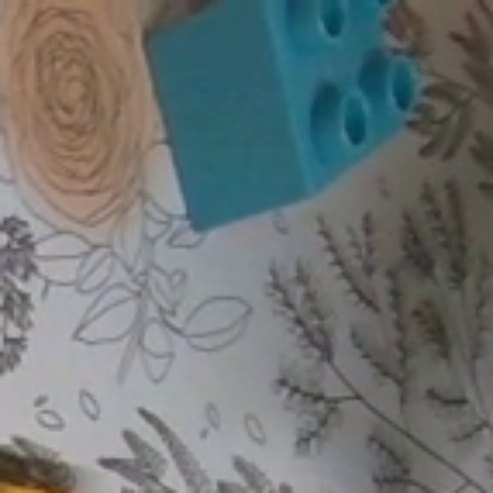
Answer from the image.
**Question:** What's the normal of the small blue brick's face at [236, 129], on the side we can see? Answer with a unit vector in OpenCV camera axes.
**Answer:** x=-0.41, y=0.29, z=-0.86

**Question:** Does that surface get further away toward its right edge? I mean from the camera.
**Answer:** No.

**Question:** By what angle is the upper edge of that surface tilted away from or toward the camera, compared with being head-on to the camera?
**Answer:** Toward by 16 degrees.

